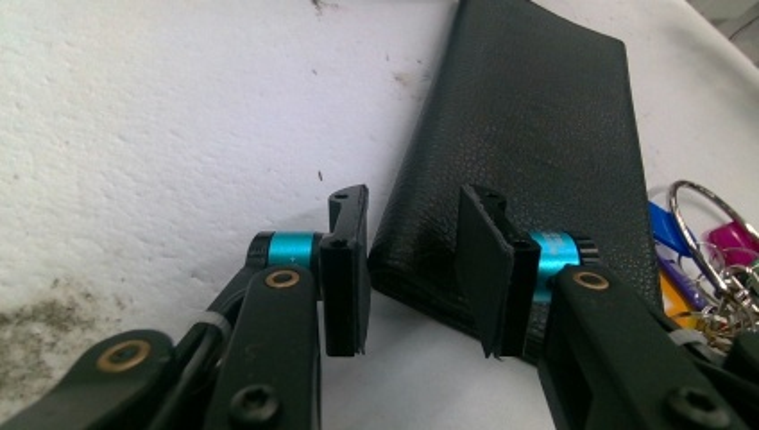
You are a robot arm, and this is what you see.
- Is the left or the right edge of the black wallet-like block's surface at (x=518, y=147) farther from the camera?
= Right
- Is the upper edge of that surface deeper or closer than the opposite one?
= Deeper
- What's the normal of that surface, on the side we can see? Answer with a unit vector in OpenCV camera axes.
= [0.29, -0.50, -0.82]
